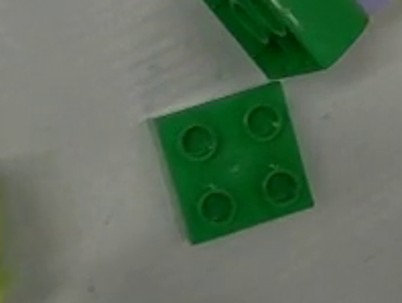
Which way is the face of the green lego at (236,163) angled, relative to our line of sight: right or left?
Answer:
Right.
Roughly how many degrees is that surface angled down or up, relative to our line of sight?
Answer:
6 degrees down.
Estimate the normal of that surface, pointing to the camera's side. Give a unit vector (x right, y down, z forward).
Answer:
[0.14, 0.09, -0.99]
